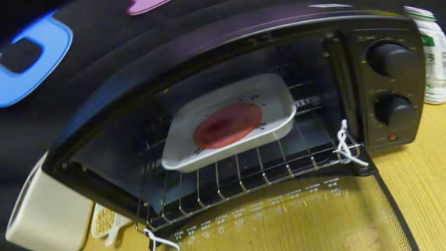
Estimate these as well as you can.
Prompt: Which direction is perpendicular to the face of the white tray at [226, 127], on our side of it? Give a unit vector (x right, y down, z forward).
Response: [-0.47, -0.71, -0.53]

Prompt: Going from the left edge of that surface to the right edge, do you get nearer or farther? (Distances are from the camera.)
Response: nearer

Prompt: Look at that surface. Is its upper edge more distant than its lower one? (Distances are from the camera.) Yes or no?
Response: yes

